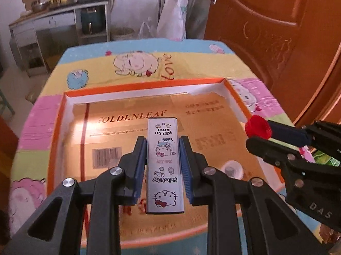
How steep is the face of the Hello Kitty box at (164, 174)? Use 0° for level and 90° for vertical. 6 degrees
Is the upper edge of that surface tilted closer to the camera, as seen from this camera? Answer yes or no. no
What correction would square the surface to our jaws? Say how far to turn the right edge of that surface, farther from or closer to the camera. 0 degrees
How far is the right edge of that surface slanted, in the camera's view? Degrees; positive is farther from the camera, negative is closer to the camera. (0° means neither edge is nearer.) 1
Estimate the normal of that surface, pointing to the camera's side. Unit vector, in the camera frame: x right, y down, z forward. [0.04, -0.52, -0.85]
